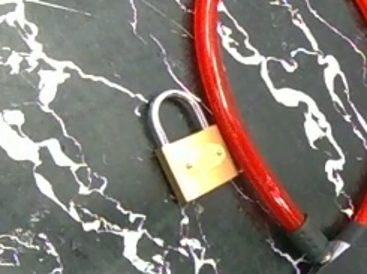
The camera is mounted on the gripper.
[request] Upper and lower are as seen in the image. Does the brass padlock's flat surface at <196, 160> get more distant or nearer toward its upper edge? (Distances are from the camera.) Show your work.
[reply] Normal (right, down, forward): [0.49, -0.16, -0.85]
Result: More distant.
